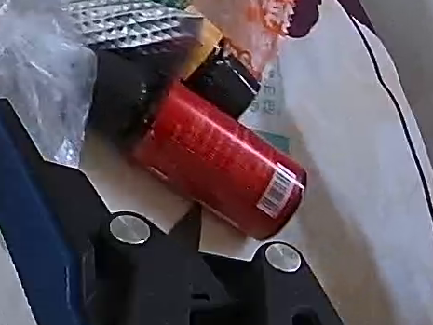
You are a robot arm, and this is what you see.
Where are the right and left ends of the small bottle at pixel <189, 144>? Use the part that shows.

<289, 219> and <85, 69>

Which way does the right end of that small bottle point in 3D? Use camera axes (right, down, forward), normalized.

(0.78, 0.55, 0.31)

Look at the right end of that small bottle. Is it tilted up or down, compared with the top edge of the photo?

down

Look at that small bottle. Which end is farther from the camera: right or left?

the right end

